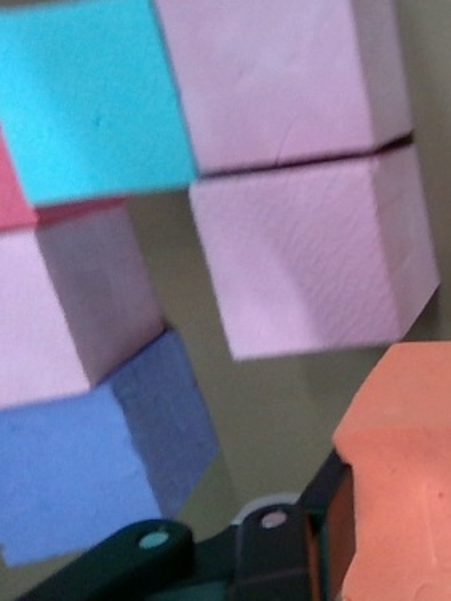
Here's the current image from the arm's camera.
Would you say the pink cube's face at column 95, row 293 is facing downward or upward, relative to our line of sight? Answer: upward
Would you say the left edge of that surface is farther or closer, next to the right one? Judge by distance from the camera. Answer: closer
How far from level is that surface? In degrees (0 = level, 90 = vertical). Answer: 81 degrees
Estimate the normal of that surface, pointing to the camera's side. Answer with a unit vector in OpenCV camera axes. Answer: (0.91, -0.19, -0.38)
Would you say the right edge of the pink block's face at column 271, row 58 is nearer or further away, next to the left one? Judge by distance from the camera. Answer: nearer
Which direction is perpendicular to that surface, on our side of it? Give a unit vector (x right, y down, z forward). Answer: (-0.43, 0.35, -0.83)
